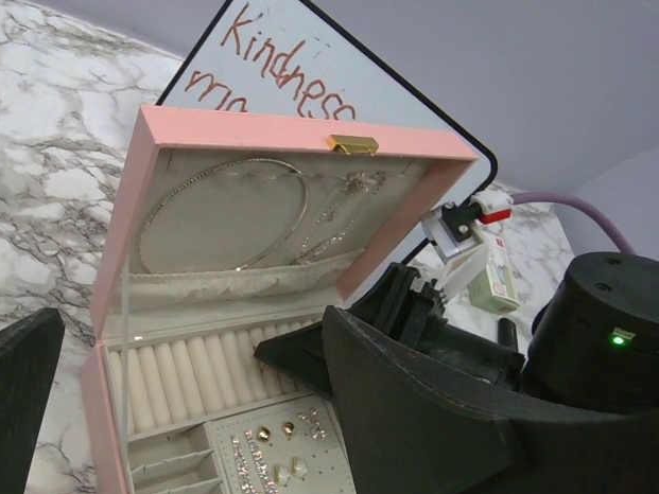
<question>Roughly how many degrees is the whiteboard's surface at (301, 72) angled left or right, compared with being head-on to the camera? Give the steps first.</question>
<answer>Normal (right, down, forward): (0.00, 0.23, -0.97)
Result: 4 degrees left</answer>
